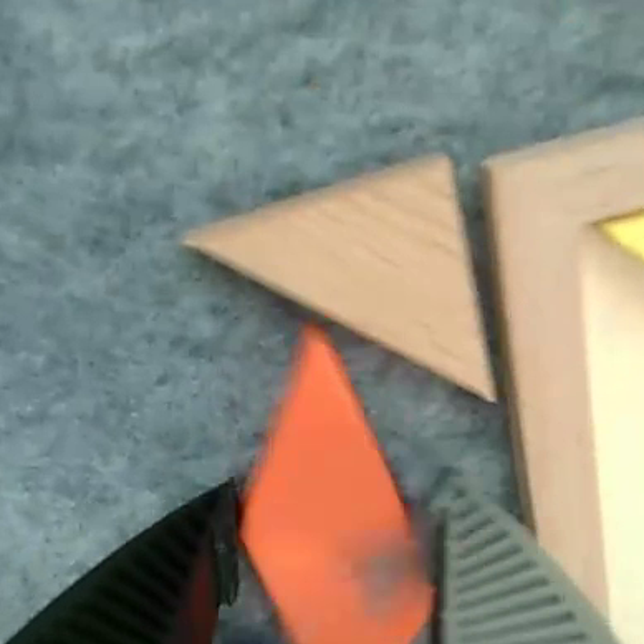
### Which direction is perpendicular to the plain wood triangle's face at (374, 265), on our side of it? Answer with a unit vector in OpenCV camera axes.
x=0.07, y=0.33, z=-0.94

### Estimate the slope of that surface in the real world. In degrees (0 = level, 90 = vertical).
3 deg

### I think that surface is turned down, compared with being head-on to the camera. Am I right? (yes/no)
Yes

